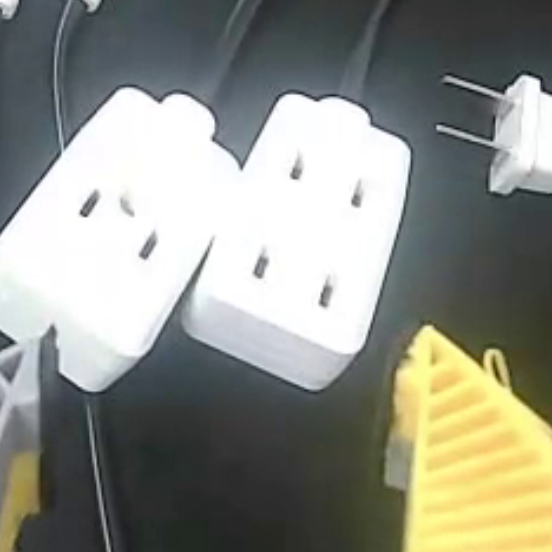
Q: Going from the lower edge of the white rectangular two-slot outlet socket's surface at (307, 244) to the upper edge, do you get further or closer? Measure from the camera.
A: Further.
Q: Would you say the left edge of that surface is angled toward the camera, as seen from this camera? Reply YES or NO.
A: YES
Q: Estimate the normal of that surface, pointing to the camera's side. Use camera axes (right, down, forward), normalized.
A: x=0.29, y=-0.40, z=-0.87
